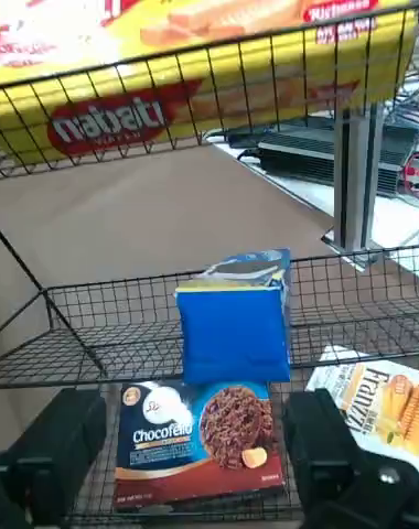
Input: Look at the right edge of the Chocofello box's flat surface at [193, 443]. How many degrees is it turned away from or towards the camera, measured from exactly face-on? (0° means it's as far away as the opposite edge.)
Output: Towards by 14°
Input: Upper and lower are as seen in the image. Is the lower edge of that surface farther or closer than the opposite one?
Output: Closer
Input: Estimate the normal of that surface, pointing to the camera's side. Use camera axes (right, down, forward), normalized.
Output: (-0.19, -0.68, -0.71)
